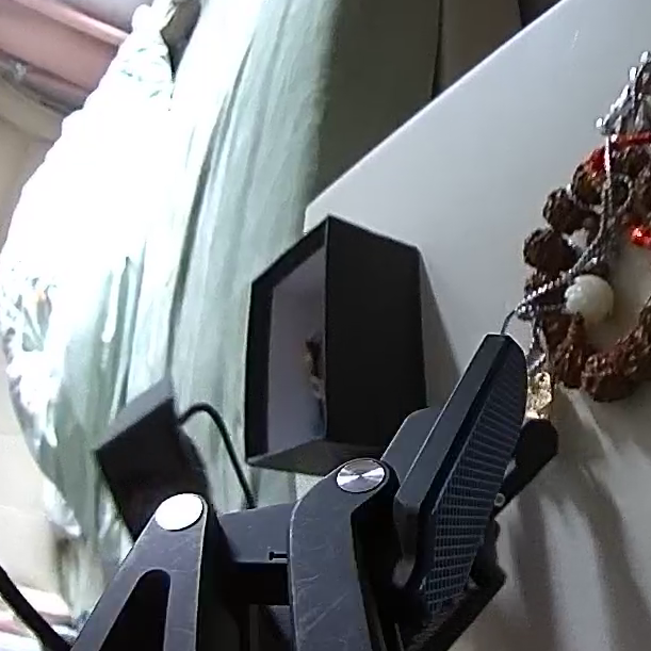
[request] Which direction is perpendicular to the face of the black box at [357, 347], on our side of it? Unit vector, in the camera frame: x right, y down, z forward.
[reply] (0.50, -0.31, -0.81)
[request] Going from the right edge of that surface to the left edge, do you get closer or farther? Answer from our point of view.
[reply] Closer.
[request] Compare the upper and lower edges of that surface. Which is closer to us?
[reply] The lower edge.
